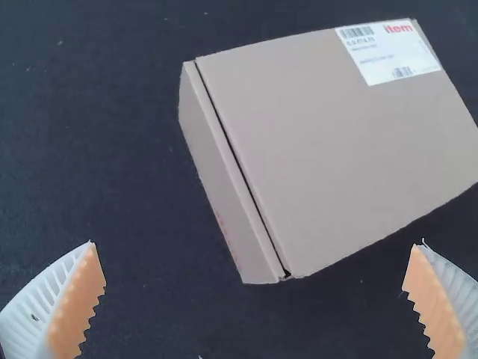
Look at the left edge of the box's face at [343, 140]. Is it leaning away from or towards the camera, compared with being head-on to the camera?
Towards the camera
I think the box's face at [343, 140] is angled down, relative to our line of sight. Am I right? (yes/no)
No
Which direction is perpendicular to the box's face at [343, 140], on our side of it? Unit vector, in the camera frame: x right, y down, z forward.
[0.17, -0.25, -0.95]
